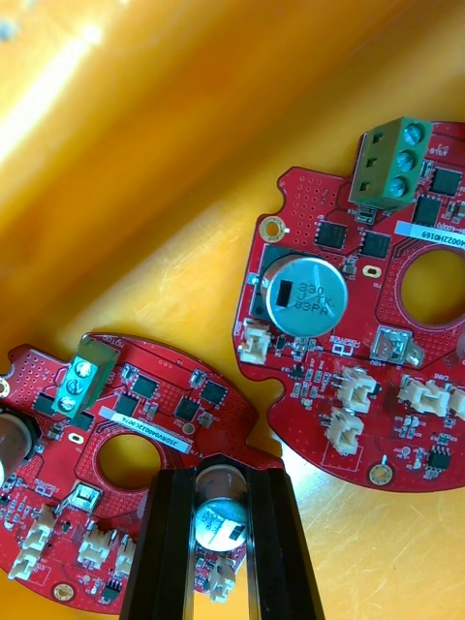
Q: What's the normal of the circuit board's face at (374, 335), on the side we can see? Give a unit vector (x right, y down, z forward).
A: (-0.03, 0.19, -0.98)
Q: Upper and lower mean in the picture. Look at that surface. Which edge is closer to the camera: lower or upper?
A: The upper edge
